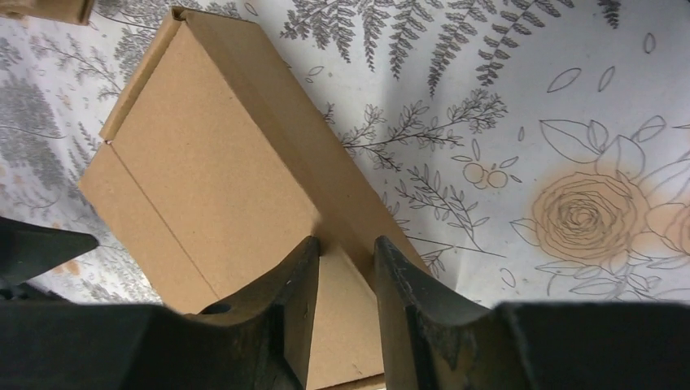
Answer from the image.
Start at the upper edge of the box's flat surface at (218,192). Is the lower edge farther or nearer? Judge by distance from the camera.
farther

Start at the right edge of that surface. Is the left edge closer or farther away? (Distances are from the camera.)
farther away

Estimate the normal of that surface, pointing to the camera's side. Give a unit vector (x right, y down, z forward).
x=-0.44, y=0.30, z=-0.85

